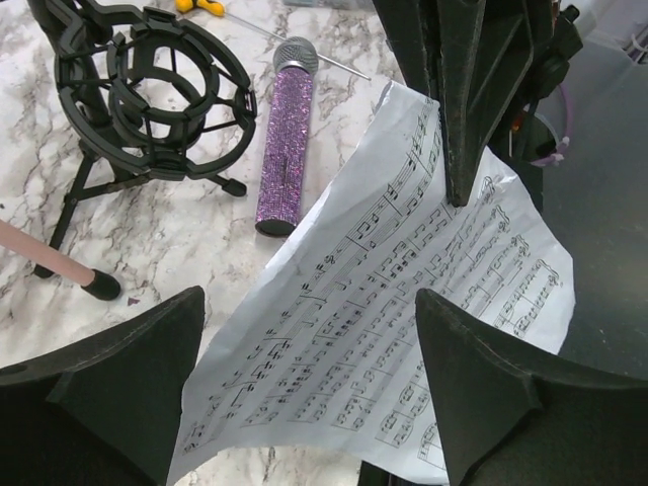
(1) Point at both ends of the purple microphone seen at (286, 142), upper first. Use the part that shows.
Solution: (298, 37) and (276, 236)
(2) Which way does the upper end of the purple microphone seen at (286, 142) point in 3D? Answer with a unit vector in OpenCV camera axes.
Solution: (0.04, -0.89, 0.45)
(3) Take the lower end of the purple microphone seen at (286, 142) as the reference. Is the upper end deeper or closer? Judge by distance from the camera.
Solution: deeper
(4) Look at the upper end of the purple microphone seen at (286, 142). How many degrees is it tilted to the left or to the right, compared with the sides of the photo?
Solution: right by 6 degrees
